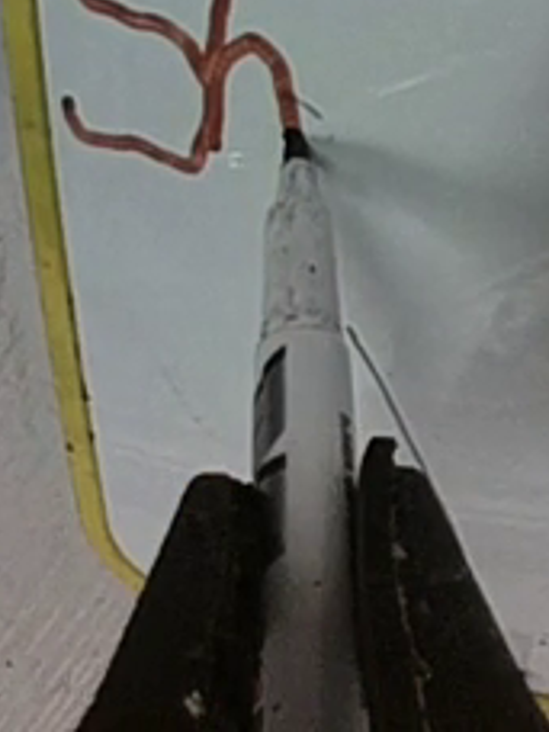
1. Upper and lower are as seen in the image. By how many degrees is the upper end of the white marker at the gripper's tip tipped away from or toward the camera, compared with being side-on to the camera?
53° away.
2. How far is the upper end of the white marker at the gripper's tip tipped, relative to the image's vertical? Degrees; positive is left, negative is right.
1
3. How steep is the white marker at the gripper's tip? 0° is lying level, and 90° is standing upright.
35°.
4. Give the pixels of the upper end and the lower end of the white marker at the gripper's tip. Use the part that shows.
(298, 133) and (312, 731)
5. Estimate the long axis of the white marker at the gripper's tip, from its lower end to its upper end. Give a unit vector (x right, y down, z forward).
[0.01, -0.63, 0.78]
